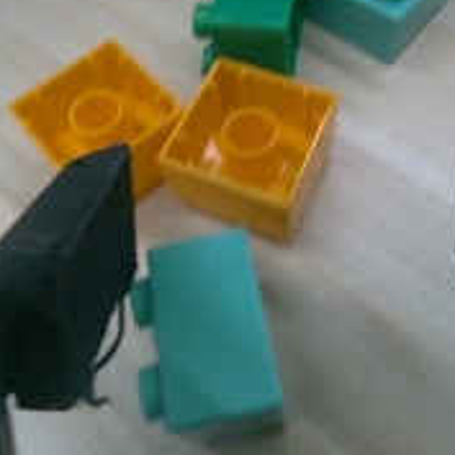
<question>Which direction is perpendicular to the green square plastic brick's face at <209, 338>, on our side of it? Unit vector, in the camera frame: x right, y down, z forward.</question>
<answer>x=-0.08, y=-0.43, z=-0.90</answer>
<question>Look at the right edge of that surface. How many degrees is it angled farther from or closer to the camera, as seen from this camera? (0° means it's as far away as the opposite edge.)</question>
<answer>Closer by 6°.</answer>
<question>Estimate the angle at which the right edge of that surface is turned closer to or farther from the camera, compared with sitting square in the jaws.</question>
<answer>Closer by 3°.</answer>
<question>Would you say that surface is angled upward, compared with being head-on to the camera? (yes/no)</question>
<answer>Yes.</answer>
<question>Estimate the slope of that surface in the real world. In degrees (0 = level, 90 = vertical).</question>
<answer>2°.</answer>
